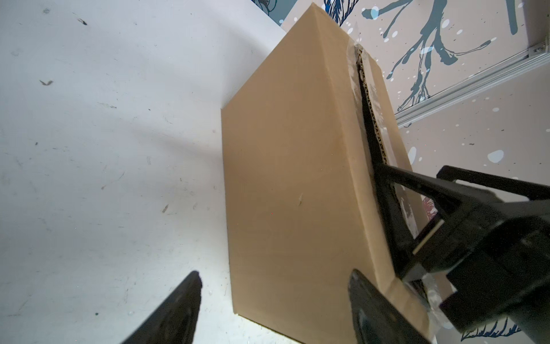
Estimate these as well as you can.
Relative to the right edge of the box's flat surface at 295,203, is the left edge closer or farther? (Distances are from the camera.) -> Farther
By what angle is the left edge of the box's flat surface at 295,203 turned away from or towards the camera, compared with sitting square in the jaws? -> 50° away from the camera
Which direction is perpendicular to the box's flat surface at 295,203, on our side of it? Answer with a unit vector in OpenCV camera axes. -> x=-0.75, y=-0.08, z=-0.65
